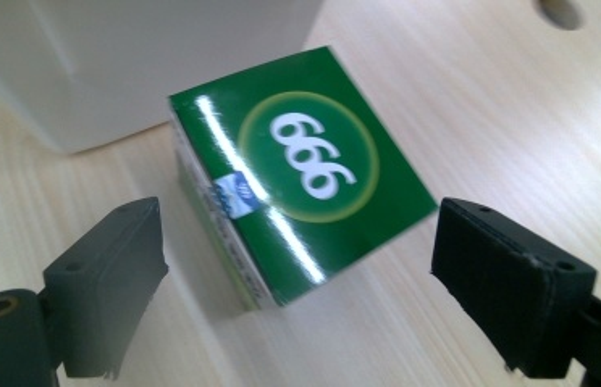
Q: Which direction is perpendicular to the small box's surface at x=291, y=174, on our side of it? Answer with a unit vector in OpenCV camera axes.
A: [0.26, -0.33, -0.91]
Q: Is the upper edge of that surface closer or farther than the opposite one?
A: farther
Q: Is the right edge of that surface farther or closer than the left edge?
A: farther
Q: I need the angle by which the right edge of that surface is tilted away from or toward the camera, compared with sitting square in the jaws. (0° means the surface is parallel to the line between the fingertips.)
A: 10° away
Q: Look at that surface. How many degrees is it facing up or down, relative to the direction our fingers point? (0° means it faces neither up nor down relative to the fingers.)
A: 37° up
